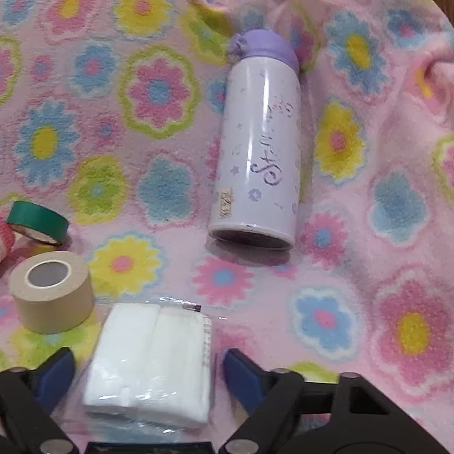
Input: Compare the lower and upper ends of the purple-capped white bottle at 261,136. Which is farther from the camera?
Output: The upper end
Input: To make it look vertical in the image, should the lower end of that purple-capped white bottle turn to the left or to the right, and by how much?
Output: Turn it 4° to the right
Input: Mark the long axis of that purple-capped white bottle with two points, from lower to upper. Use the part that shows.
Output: 249,245 and 265,29
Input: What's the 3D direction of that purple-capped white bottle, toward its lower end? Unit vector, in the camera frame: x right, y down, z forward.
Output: x=-0.15, y=0.96, z=-0.23
